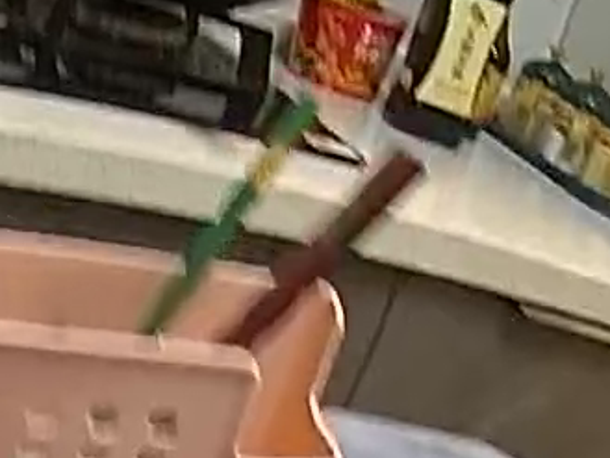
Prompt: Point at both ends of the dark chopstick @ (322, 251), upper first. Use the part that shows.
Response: (412, 155) and (232, 348)

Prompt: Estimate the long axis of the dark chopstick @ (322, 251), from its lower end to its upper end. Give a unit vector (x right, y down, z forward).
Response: (0.67, -0.73, -0.08)

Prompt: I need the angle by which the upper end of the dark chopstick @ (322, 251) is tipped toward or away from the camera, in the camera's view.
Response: toward the camera by 5 deg

